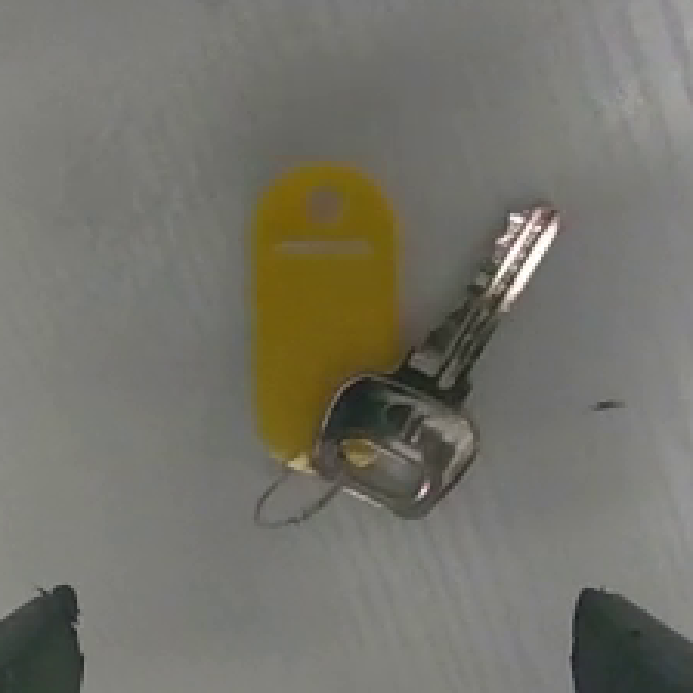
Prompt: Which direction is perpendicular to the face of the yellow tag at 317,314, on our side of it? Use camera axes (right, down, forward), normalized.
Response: [-0.07, 0.22, -0.97]

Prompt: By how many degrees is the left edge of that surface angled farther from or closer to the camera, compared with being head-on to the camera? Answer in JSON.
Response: {"direction": "farther", "degrees": 6}

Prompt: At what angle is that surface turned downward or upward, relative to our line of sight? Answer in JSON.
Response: {"direction": "down", "degrees": 11}

